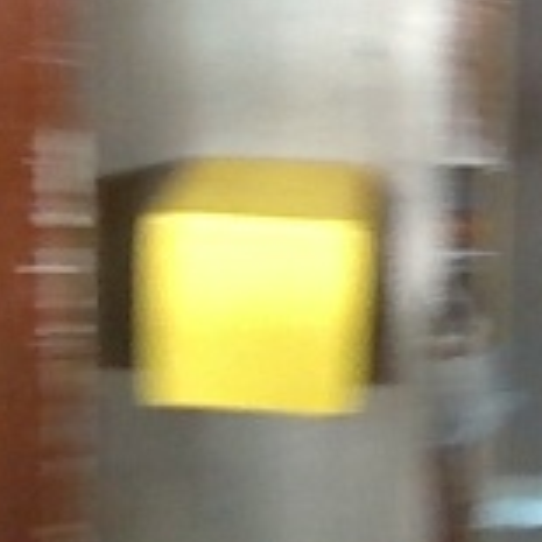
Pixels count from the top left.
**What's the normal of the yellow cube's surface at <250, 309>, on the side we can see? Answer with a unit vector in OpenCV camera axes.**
[-0.08, 0.30, -0.95]

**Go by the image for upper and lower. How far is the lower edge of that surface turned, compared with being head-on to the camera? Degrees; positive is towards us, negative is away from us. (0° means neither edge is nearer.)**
-19

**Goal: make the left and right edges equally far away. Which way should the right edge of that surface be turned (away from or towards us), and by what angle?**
Turn it away from us by 6 deg

